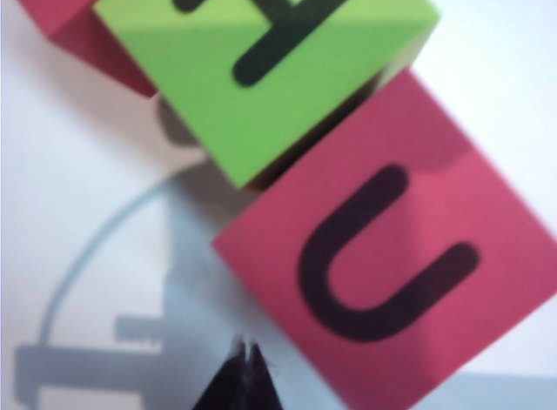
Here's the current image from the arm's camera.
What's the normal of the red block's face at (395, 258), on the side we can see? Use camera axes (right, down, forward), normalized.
(-0.14, 0.02, -0.99)
